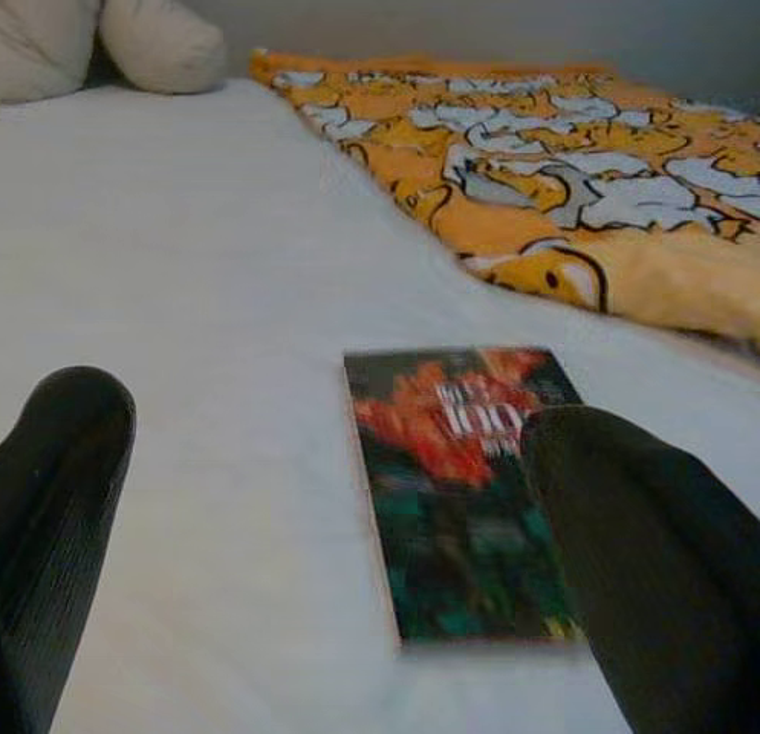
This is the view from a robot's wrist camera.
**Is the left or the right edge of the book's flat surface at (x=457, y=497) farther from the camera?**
The right edge

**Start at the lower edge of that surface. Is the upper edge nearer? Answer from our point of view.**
No

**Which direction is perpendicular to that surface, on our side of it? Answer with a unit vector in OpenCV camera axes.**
(0.11, -0.78, -0.62)

